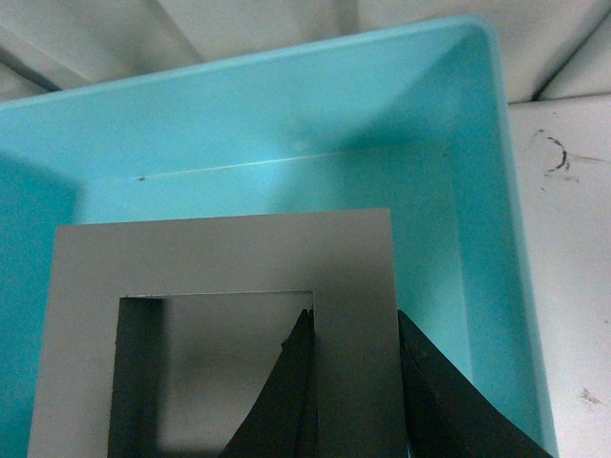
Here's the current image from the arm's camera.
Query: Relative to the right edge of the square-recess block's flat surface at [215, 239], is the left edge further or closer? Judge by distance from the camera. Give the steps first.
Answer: Normal (right, down, forward): x=-0.08, y=-0.21, z=-0.97
Result: Further.
